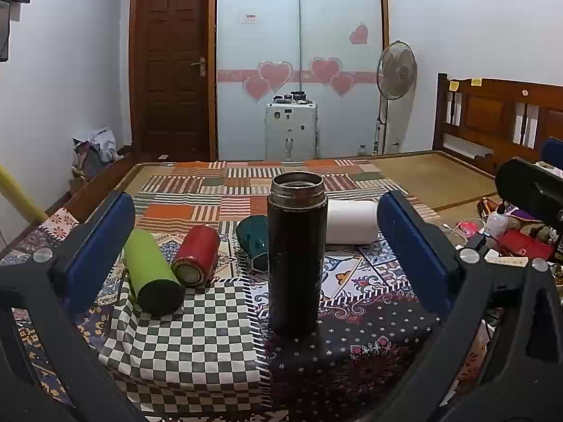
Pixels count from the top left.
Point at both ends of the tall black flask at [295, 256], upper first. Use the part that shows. [297, 171] and [291, 340]
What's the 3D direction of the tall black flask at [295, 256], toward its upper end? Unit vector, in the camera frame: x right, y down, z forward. x=0.00, y=-0.91, z=-0.41
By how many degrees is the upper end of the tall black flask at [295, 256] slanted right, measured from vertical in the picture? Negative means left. 2
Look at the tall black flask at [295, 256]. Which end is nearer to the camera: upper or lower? Upper.
